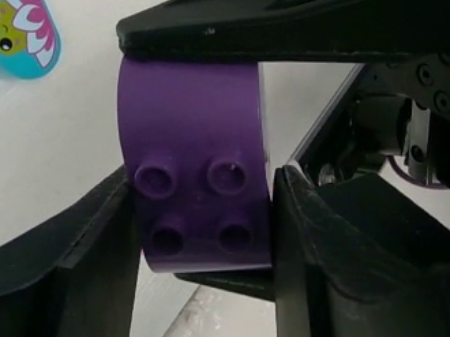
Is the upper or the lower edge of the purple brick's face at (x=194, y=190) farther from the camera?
The lower edge
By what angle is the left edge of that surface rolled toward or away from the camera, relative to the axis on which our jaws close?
Away from the camera by 3°
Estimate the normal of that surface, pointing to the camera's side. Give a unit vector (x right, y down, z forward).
[-0.06, 0.46, -0.89]
